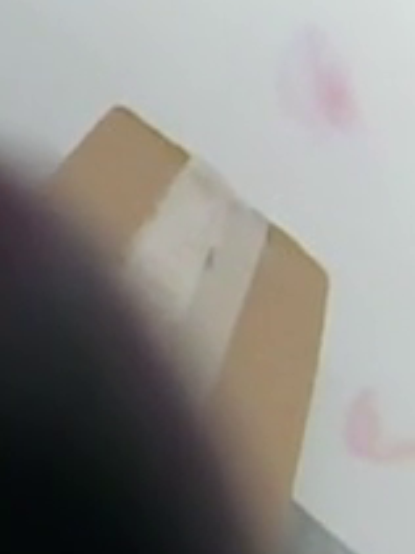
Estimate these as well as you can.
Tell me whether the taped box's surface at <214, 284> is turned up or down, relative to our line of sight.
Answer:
up
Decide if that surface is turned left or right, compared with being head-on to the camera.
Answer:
right
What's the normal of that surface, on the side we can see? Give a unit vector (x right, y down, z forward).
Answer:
[0.58, -0.71, -0.40]
